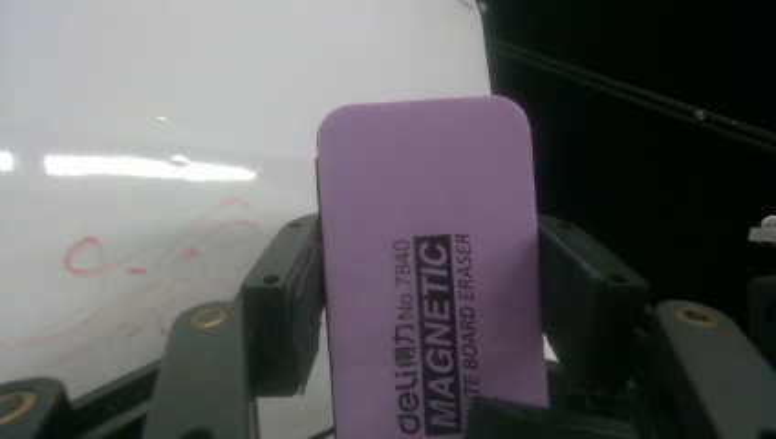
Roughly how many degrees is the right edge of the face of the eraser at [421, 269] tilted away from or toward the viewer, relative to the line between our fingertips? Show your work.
Normal (right, down, forward): (0.01, -0.08, -1.00)
Line between the fingertips: (1.00, 0.00, 0.00)
Result: 0°.
